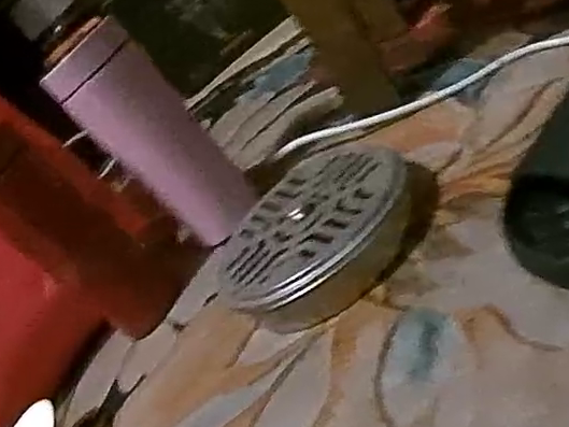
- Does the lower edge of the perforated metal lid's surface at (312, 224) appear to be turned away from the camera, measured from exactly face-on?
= no
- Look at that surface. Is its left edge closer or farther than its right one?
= farther
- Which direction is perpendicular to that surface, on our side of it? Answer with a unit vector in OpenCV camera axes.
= x=-0.58, y=-0.69, z=-0.44
